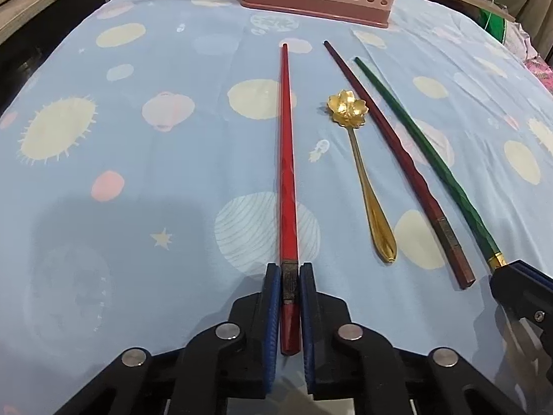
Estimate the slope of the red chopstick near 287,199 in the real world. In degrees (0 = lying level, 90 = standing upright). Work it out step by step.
Ends: upper 284,43; lower 290,355
Axis, lower to upper (right, down, forward): (0.00, -0.82, 0.57)
Up: (0.10, -0.55, -0.83)
Result: 1 degree
